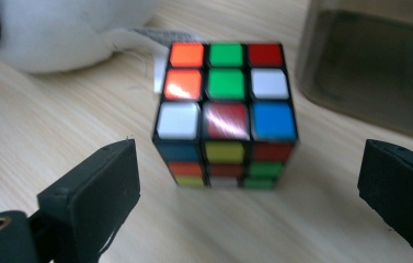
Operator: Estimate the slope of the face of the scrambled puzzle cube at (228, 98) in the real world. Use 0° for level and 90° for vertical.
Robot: 2 deg.
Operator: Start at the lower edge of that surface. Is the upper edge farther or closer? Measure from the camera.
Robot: Farther.
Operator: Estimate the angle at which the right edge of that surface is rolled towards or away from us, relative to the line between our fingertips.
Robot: Towards by 1 deg.
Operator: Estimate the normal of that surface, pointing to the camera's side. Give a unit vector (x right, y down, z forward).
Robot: [-0.09, -0.48, -0.87]
